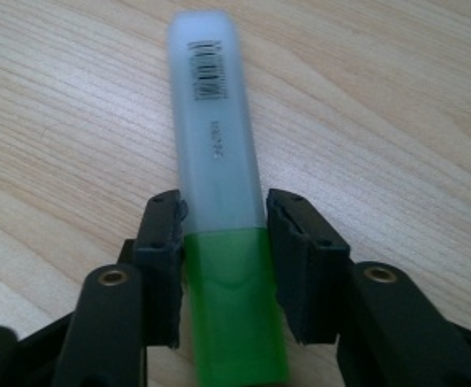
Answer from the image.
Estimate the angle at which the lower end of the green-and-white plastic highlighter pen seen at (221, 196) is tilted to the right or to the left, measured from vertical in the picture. 7 deg to the right
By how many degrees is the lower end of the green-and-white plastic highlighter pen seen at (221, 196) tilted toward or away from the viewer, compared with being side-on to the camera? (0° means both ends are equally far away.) 18 deg toward the viewer
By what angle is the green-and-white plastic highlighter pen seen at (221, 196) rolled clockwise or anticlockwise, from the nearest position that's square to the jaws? 7 deg anticlockwise
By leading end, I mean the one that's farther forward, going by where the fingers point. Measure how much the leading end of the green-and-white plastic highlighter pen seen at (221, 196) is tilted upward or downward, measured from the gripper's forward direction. 57 deg upward
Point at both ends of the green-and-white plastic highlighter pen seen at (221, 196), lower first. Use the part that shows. (246, 385) and (197, 10)
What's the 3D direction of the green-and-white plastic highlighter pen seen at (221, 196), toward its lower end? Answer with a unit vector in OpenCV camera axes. x=0.13, y=0.96, z=-0.24
